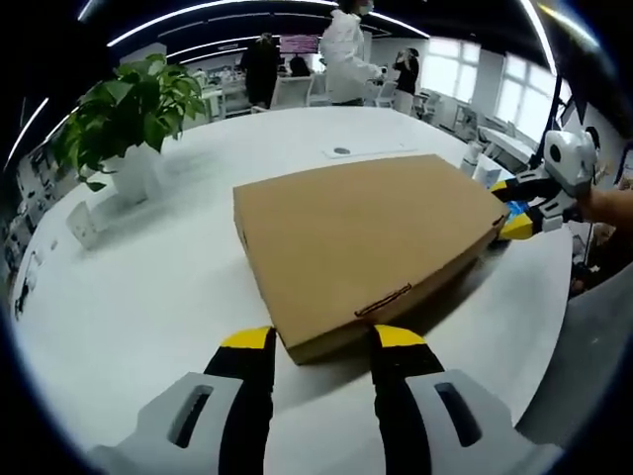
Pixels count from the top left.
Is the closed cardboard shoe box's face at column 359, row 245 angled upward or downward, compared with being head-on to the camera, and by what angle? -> upward by 41 degrees
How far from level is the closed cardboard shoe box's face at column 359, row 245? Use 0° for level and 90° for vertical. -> 2 degrees
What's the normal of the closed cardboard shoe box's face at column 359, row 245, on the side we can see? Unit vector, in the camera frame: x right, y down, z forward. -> x=0.05, y=-0.67, z=-0.74
